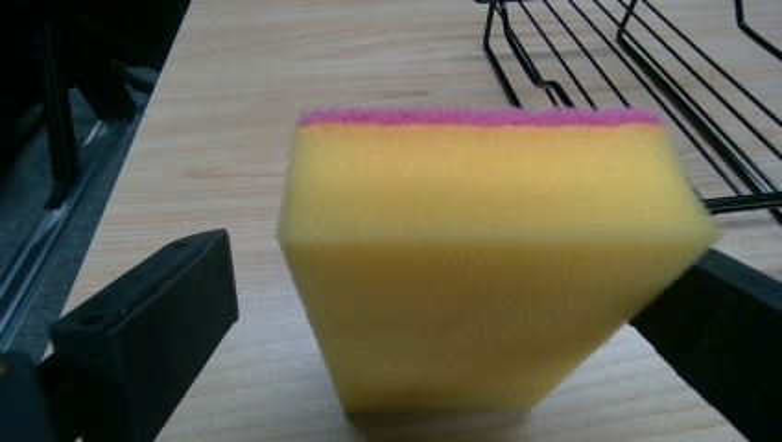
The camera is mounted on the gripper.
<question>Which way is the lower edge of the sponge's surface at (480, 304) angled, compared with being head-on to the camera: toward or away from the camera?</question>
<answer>away</answer>
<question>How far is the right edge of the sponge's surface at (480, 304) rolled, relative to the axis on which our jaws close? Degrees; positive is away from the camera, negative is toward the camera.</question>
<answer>2</answer>
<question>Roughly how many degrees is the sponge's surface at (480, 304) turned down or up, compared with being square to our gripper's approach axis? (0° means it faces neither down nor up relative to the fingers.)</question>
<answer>down by 34 degrees</answer>
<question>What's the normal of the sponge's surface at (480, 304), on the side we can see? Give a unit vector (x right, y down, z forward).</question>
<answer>(0.04, 0.78, -0.62)</answer>
